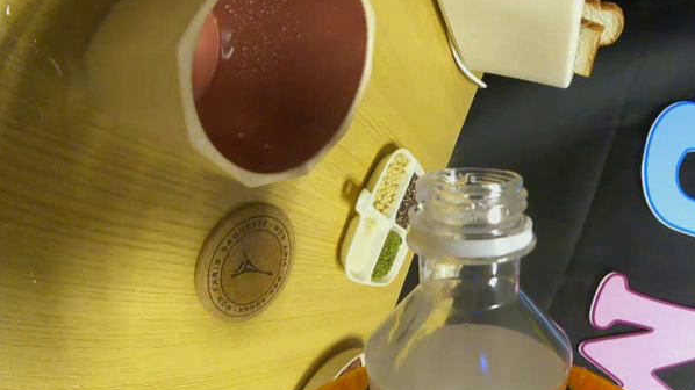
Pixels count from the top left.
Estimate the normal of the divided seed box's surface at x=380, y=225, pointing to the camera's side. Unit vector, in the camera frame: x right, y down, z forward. (0.79, 0.16, -0.59)
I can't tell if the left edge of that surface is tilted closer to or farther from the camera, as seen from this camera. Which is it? closer
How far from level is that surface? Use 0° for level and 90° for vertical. 4°
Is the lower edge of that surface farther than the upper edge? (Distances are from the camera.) yes
